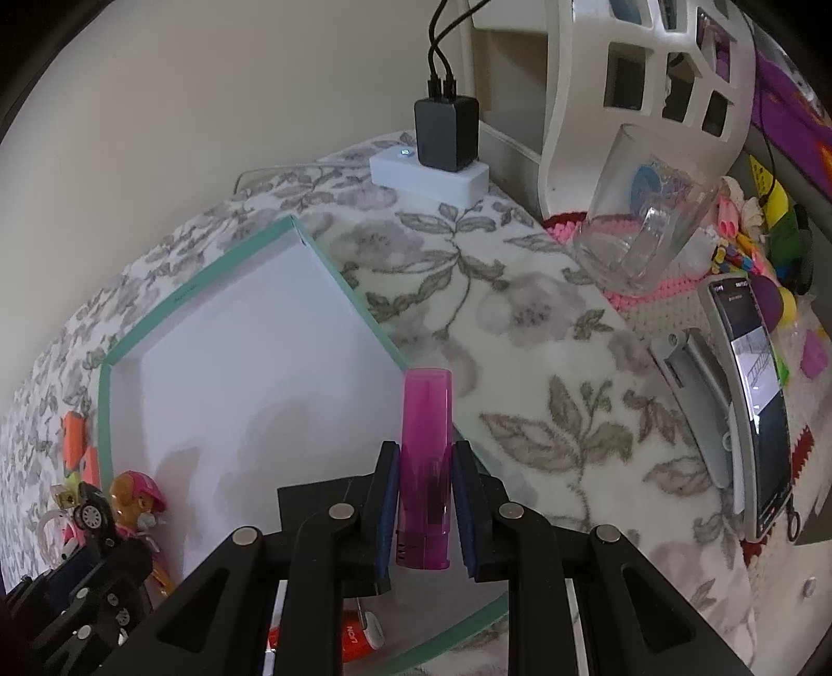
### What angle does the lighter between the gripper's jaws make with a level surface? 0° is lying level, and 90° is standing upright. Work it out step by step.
Ends: lower (423, 570); upper (426, 368)
Axis, upper to lower (right, down, forward): (-0.02, 0.92, -0.38)
Up: (-0.10, -0.56, -0.82)
Result: 12 deg

